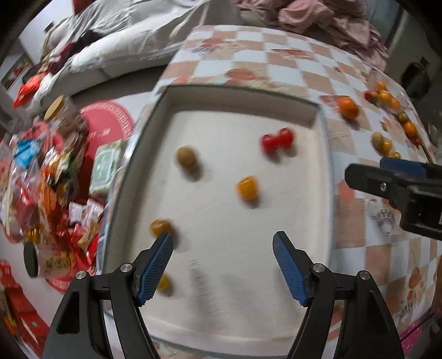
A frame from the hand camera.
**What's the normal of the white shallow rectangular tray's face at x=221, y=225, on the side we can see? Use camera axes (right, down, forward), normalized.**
x=-0.04, y=-0.37, z=-0.93

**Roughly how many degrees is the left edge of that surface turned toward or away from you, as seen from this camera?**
2 degrees away

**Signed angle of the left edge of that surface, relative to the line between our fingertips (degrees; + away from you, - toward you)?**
3

